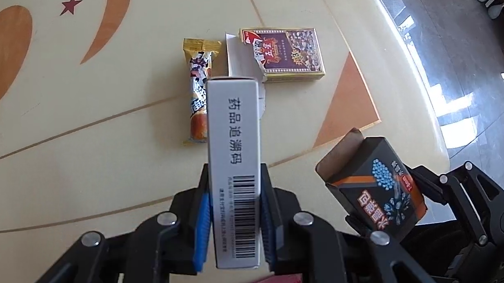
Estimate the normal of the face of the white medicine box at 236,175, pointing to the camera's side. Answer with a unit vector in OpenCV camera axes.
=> [0.10, 0.18, -0.98]
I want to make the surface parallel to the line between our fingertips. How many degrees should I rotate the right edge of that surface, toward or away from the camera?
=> Turn it 2° toward the camera
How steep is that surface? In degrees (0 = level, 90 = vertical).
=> 17°
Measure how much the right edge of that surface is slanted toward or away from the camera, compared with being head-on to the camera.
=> 3° away
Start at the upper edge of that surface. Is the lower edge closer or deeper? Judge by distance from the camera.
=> Deeper
